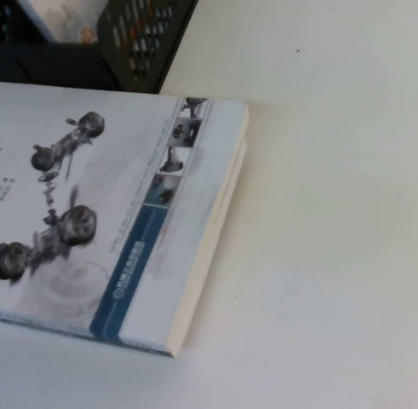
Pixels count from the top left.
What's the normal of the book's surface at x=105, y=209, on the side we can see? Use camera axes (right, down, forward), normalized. [-0.24, -0.50, -0.83]
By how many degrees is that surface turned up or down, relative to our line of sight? Up by 32 degrees
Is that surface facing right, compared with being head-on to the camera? No
